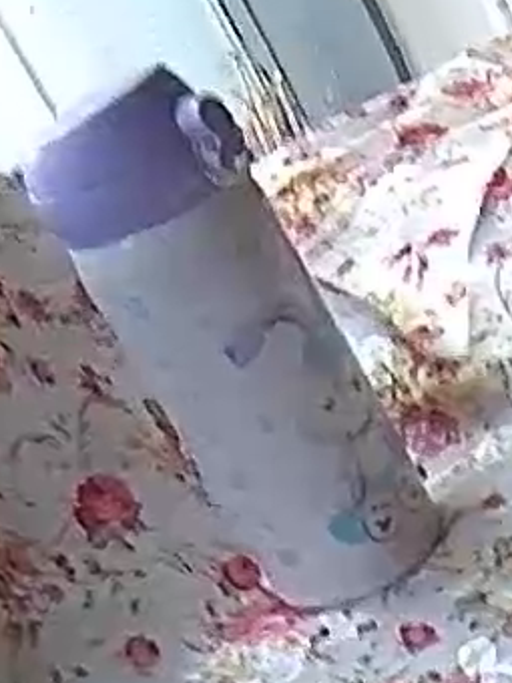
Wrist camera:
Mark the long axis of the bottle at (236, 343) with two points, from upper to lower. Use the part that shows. (100, 95) and (365, 600)
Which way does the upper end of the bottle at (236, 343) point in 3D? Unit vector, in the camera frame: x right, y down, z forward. (-0.41, -0.85, -0.34)
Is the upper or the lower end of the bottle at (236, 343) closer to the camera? upper
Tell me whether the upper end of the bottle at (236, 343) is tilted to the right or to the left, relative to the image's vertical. left
